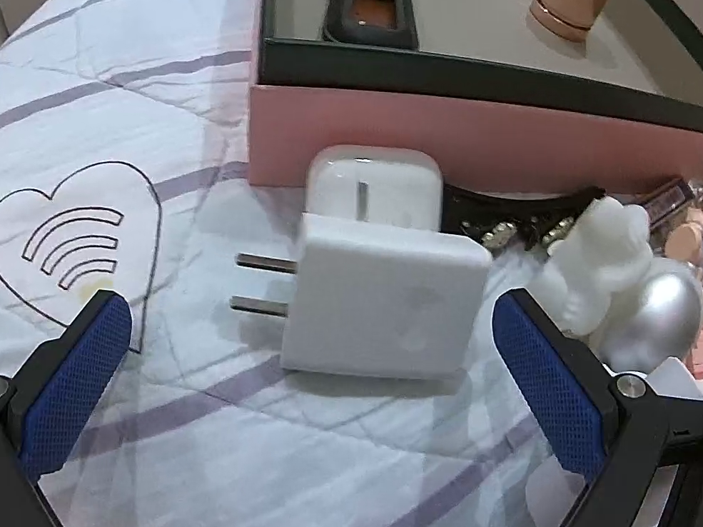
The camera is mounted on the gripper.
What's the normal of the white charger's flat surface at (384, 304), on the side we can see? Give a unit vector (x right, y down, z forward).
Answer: [0.11, 0.41, -0.91]
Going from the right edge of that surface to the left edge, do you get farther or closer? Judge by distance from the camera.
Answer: closer
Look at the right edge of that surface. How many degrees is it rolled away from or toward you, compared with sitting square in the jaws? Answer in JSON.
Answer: {"direction": "none", "degrees": 0}
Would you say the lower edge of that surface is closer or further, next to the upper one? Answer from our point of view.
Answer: further
